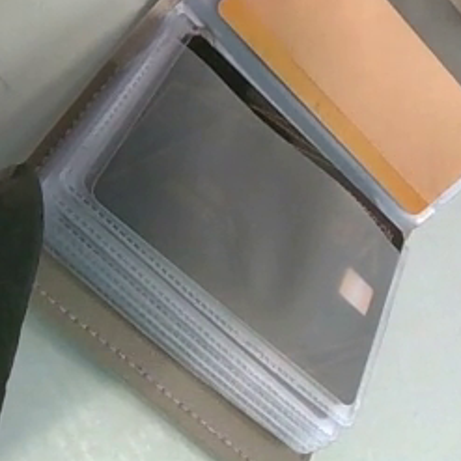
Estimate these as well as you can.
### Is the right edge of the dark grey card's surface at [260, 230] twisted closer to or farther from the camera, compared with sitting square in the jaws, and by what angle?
Farther by 39°.

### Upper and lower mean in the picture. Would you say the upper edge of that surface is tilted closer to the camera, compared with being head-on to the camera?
No.

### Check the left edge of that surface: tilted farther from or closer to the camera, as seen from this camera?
Closer.

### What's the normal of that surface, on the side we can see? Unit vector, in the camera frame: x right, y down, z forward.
x=0.58, y=-0.15, z=-0.80

